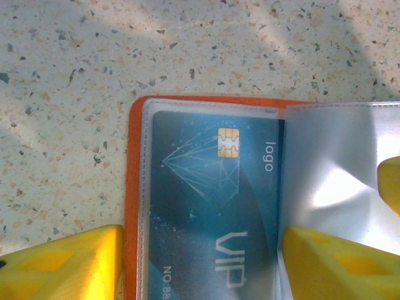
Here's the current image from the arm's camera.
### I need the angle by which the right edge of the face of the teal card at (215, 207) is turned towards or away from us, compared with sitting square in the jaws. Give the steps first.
Normal (right, down, forward): (0.11, -0.05, -0.99)
Line between the fingertips: (1.00, 0.00, -0.02)
Result: Away by 7 degrees.

